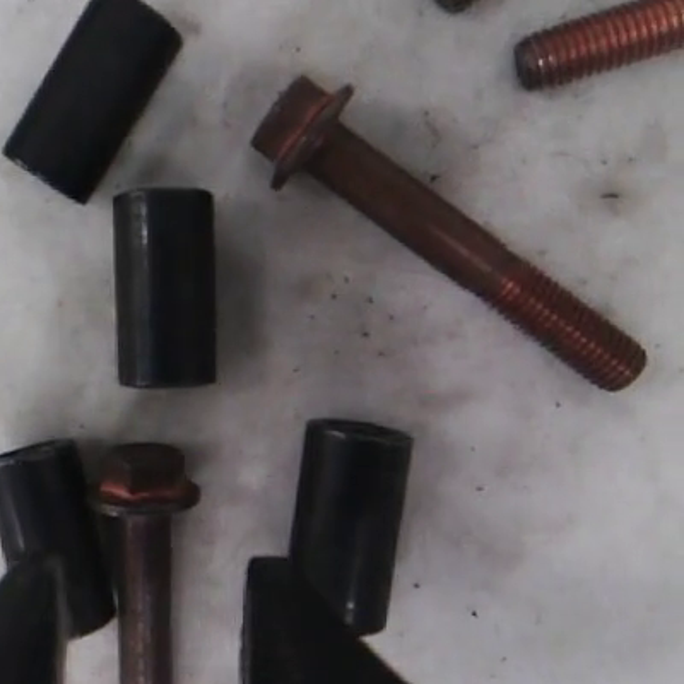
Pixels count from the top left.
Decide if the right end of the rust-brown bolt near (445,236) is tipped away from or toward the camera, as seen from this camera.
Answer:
away
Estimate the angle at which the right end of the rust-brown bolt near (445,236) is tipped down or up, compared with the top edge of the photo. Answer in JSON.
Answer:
{"direction": "down", "degrees": 36}
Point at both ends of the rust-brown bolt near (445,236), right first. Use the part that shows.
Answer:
(637,376) and (271,109)
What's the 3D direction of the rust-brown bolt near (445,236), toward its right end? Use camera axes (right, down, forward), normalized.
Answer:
[0.79, 0.60, 0.15]
